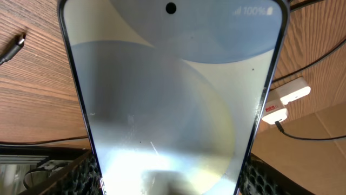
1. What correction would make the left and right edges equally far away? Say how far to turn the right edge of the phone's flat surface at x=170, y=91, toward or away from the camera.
Turn it away from the camera by 4°
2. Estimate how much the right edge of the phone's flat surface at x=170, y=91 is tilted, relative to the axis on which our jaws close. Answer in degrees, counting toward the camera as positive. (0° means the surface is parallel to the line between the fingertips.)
2
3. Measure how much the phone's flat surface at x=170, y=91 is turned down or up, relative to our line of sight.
Down by 23°
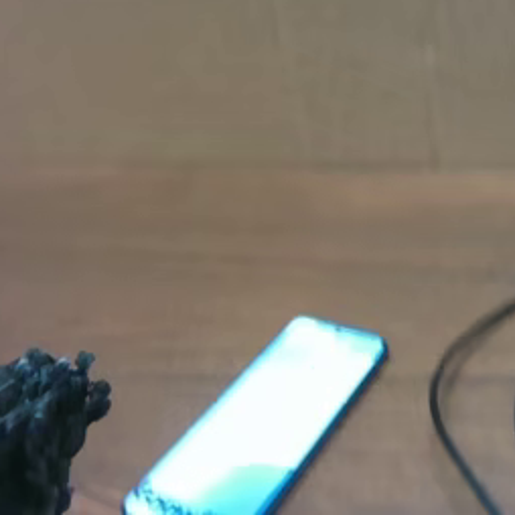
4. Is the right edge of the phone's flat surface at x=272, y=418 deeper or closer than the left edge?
Closer
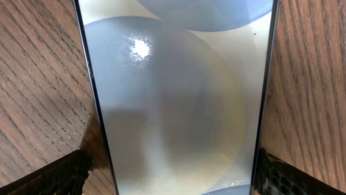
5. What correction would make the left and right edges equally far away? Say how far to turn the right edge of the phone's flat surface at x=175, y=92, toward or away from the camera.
Turn it toward the camera by 2°
